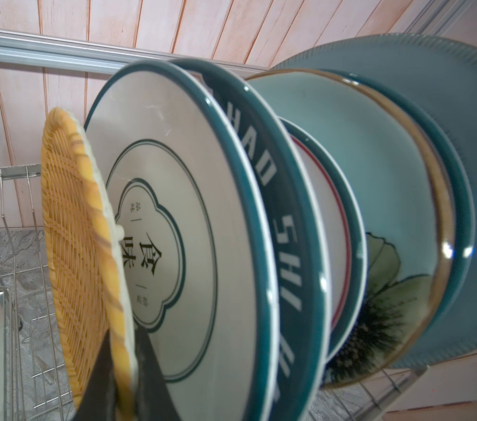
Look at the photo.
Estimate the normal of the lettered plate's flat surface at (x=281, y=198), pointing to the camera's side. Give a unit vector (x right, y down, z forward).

[-0.61, 0.05, -0.79]

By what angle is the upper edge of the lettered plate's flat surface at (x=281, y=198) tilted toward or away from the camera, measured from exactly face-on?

toward by 2°

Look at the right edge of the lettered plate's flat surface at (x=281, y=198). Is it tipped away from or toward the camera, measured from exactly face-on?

toward

